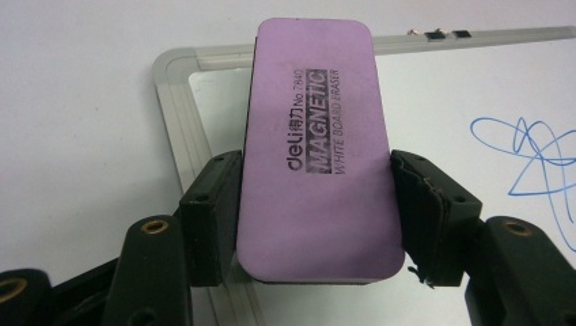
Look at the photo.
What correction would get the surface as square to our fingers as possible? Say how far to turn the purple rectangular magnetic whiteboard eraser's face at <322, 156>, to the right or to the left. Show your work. Normal (right, down, forward): [0.06, -0.42, -0.91]
Fingers: [0.00, -0.30, 0.95]
Result: turn it 4° left
